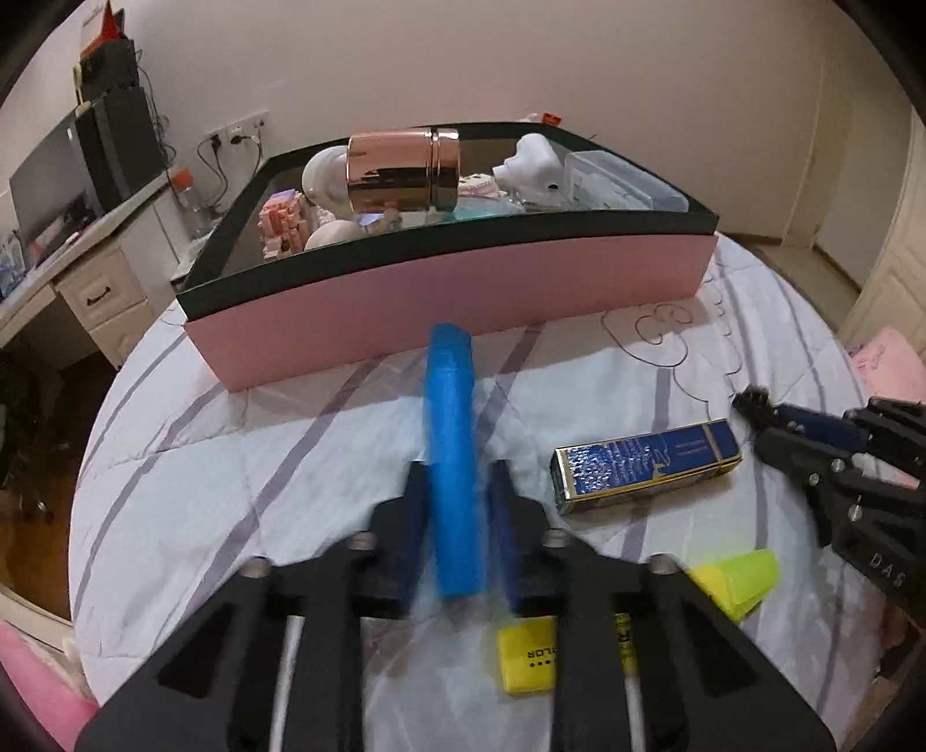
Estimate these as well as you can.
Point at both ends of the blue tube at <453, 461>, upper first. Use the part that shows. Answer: <445, 323> and <461, 596>
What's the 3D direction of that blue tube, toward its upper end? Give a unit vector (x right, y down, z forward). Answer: [-0.07, -0.81, 0.59]
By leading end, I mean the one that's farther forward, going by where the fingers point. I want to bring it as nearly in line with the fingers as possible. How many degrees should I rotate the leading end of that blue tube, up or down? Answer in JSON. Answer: {"turn": "down", "degrees": 39}
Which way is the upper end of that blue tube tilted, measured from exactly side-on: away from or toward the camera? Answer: away
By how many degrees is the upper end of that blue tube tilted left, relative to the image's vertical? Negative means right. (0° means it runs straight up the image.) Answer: 3
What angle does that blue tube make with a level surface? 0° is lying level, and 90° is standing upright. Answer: 5 degrees
